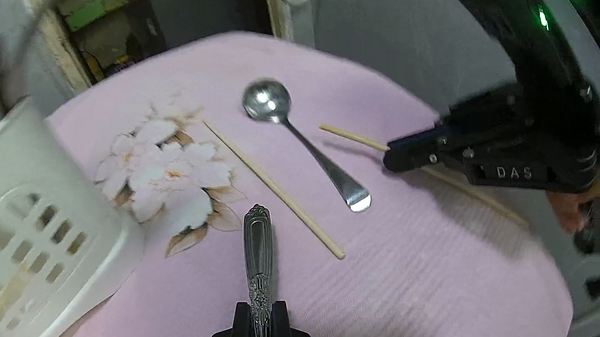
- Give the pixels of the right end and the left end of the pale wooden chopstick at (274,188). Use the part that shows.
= (343,258) and (203,121)
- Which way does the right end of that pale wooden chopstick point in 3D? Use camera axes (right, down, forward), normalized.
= x=0.63, y=0.54, z=-0.56
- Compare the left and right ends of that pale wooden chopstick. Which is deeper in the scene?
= left
